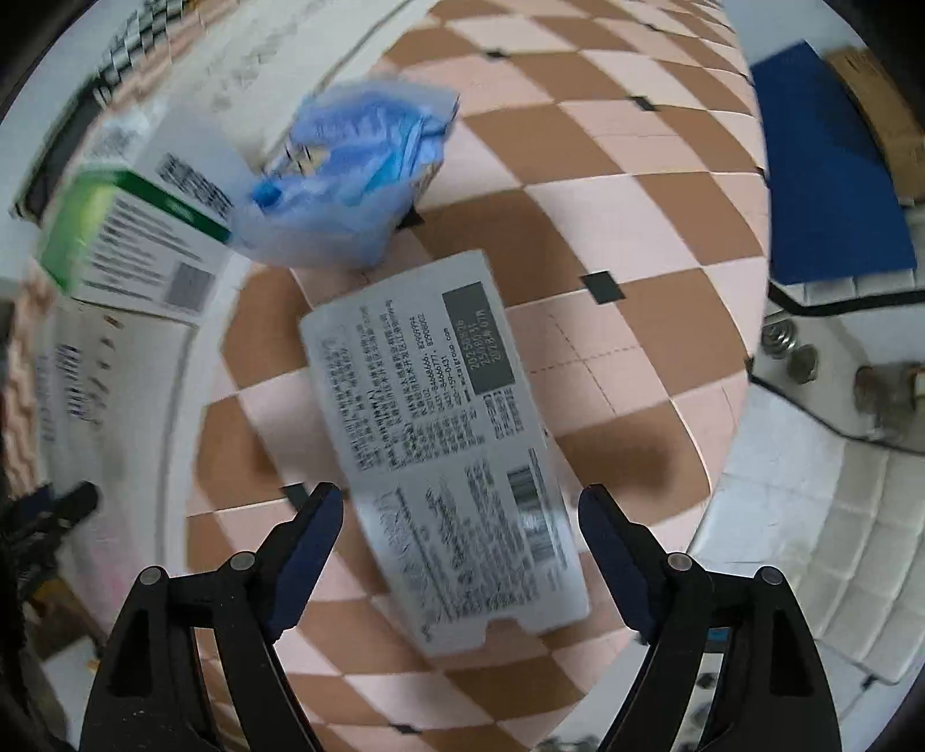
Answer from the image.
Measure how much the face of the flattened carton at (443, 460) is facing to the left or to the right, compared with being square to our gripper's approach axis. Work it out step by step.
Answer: Normal (right, down, forward): (-0.04, 0.00, -1.00)
Fingers: (-0.01, -0.21, 0.98)
Result: to the left by 3°
